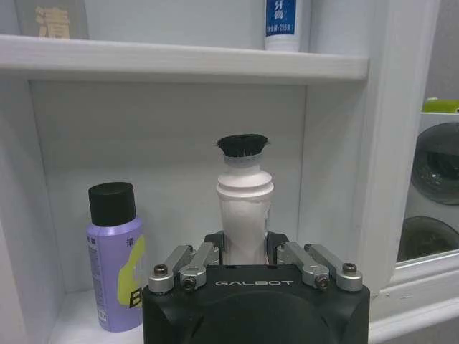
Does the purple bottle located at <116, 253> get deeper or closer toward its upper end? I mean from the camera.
closer
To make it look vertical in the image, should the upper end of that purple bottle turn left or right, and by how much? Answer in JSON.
{"turn": "right", "degrees": 5}
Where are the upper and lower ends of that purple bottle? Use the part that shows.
<110, 182> and <122, 331>
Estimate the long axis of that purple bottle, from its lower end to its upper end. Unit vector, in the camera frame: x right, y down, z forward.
x=0.00, y=-0.99, z=-0.16
